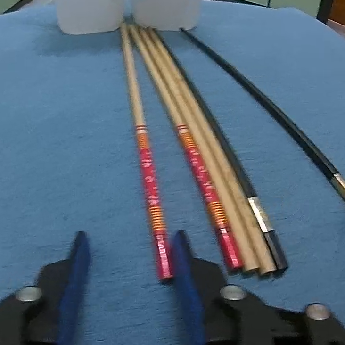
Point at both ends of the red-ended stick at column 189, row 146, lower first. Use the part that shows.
column 238, row 270 and column 131, row 26
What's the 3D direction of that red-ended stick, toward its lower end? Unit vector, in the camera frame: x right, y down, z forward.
[0.28, 0.78, -0.56]
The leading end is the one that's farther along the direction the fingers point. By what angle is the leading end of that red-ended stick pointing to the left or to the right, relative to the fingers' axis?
13° to the left
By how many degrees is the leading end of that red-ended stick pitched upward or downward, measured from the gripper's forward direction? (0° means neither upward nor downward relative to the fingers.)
35° upward
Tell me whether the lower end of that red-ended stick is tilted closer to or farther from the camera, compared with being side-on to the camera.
Closer to the camera
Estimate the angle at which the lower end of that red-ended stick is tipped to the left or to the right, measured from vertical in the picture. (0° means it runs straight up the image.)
24° to the right
